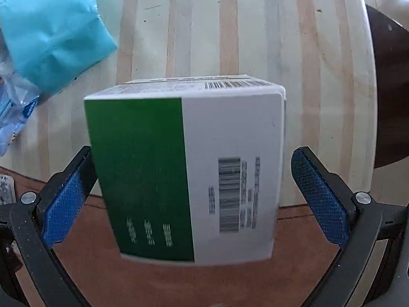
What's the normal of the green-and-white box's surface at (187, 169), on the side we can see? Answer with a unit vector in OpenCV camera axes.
[-0.01, 0.36, -0.93]
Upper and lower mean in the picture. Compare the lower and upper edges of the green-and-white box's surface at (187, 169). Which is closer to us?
The upper edge.
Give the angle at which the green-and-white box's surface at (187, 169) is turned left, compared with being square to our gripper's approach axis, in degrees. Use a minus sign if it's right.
3
